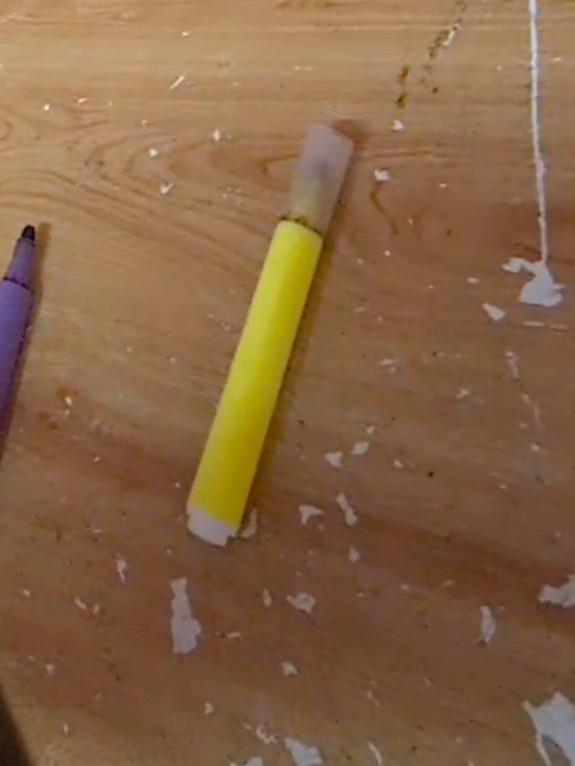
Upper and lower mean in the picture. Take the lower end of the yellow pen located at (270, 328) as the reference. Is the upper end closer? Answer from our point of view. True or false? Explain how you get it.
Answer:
Ends: upper (334, 127); lower (204, 540)
Axis, lower to upper (right, down, forward): [0.34, -0.91, 0.24]
Result: False.
